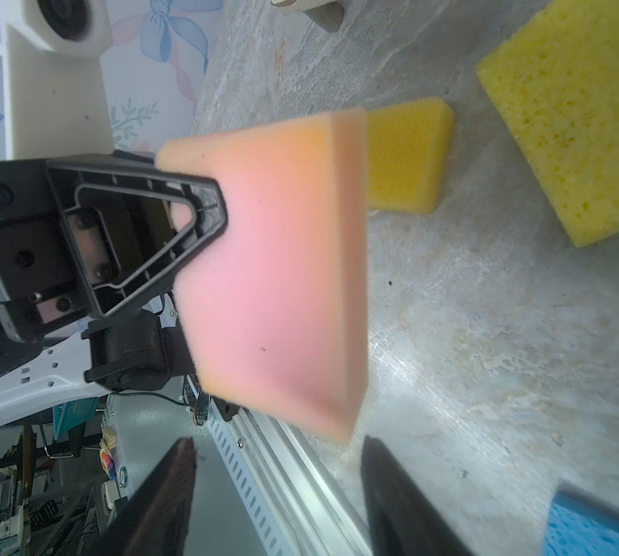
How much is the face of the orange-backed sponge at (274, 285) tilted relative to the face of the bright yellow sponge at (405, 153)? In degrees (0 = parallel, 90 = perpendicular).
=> 27 degrees.
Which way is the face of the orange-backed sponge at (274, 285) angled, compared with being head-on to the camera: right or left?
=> Left.
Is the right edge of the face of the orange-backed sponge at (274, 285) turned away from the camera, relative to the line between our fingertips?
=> No.
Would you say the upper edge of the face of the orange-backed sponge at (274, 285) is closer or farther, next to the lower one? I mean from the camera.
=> Closer.
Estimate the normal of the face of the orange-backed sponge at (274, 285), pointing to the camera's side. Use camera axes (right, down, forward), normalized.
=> (-0.38, 0.35, -0.86)
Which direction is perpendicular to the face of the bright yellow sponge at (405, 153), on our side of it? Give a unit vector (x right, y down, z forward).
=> (-0.63, -0.04, -0.77)
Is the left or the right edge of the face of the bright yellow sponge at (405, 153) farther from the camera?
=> Left.
